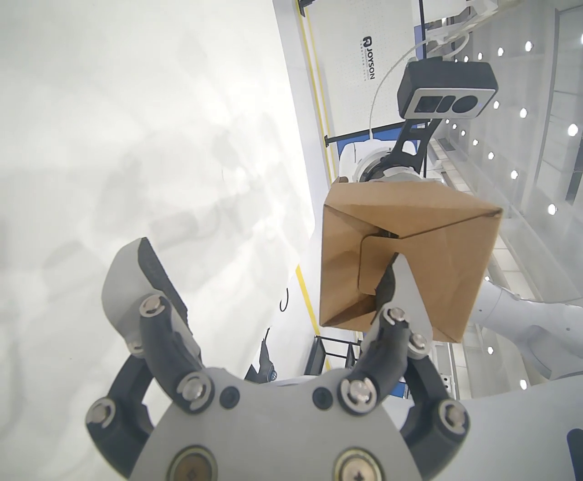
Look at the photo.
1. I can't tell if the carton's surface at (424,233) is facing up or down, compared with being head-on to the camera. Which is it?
down
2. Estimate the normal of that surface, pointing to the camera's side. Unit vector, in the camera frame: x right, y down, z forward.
[-0.31, 0.38, -0.87]
